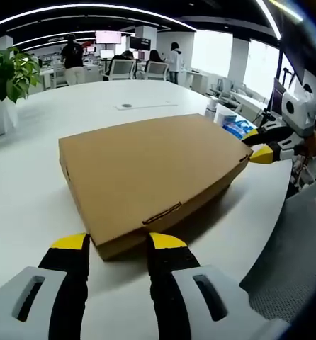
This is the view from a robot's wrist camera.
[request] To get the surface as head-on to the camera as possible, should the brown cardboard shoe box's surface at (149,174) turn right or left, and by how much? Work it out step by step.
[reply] Normal (right, down, forward): [0.19, -0.71, -0.67]
Result: Turn it left by 12 degrees
